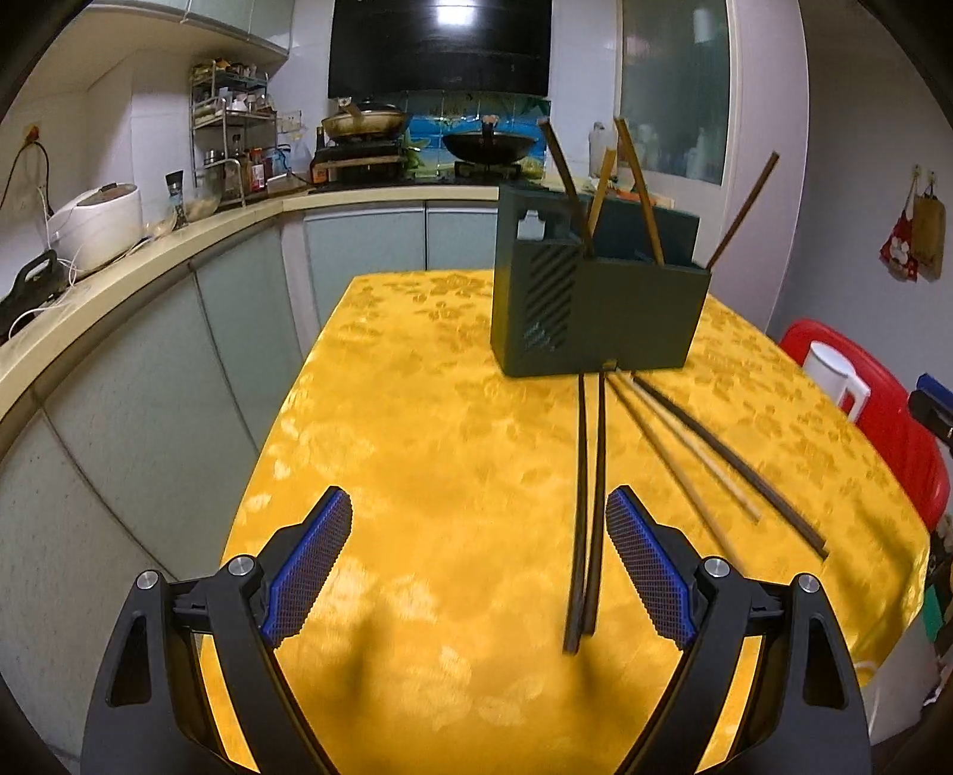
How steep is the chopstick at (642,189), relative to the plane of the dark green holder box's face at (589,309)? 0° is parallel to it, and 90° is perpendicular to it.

13°

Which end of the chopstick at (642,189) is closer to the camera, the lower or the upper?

upper

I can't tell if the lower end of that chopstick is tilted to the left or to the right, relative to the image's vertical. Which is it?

right

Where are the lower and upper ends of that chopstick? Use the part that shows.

(660,265) and (617,116)

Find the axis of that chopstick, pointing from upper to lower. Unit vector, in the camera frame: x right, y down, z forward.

x=0.49, y=0.47, z=0.73

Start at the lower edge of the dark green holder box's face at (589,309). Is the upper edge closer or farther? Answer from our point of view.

closer

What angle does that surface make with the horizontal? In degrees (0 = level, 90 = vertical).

89°

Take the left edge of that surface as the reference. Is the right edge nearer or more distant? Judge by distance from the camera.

more distant

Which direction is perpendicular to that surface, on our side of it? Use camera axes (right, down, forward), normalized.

x=0.15, y=0.59, z=-0.79

